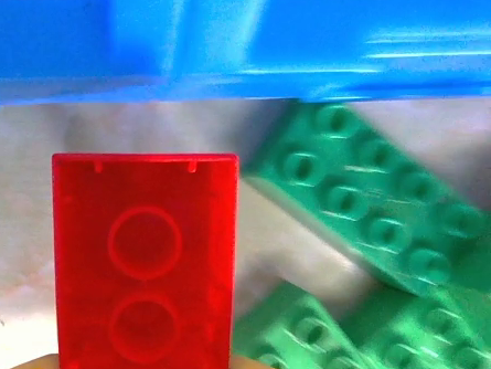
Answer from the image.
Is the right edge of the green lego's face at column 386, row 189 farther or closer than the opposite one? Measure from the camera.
Farther.
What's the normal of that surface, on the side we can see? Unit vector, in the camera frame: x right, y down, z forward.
[0.29, 0.03, -0.96]
